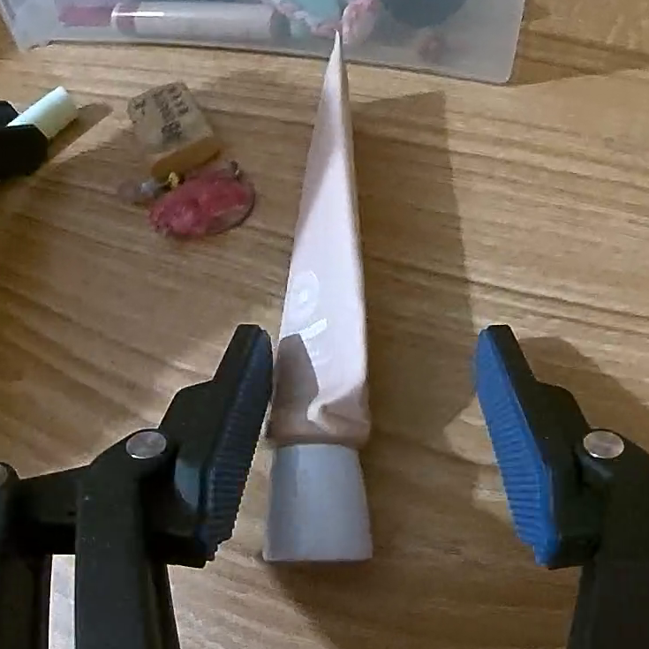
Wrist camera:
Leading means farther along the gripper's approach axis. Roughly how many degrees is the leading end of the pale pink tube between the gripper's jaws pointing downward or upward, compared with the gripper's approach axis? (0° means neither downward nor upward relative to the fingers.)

Up by 38 deg.

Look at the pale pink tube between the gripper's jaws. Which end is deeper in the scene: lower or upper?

Upper.

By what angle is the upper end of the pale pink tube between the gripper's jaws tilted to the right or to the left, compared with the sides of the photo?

Right by 3 deg.

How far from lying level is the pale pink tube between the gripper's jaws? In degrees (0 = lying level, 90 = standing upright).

3 deg.

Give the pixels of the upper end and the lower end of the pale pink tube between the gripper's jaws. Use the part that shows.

338,35 and 314,563

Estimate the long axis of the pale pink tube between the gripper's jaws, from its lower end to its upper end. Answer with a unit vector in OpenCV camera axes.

(0.04, -0.91, 0.41)

